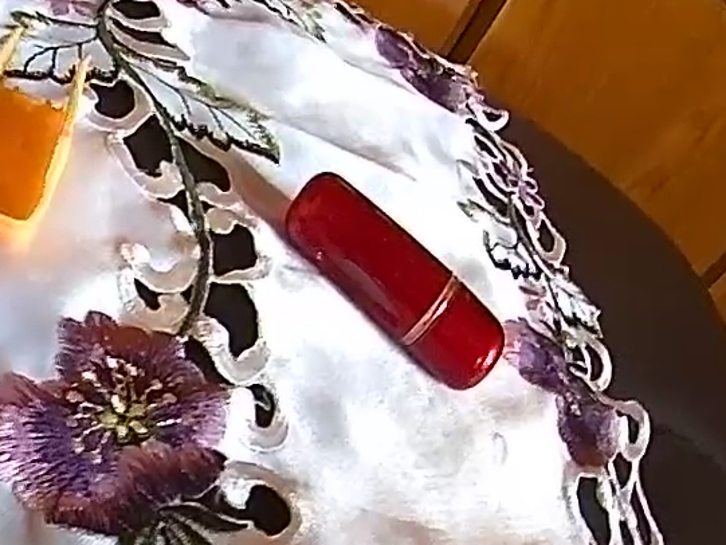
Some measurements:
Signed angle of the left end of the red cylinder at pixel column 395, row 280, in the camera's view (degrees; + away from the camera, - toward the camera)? 0
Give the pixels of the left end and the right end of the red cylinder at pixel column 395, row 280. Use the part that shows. column 299, row 191 and column 485, row 375
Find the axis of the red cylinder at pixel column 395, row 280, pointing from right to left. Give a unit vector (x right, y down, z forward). [-0.75, -0.67, 0.03]
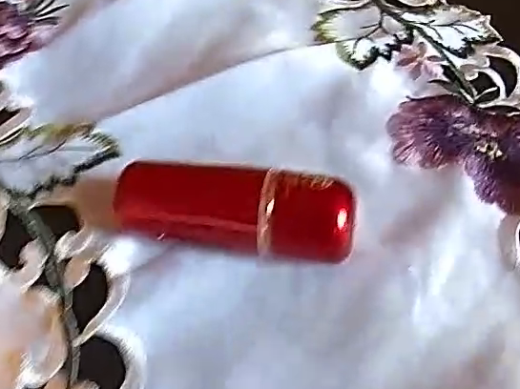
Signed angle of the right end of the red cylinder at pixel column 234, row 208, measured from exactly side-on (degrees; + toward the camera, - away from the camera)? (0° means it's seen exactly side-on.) 18
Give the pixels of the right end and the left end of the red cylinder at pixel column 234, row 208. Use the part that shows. column 353, row 228 and column 113, row 194
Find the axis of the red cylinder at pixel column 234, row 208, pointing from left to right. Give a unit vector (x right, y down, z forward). [0.96, 0.12, -0.26]
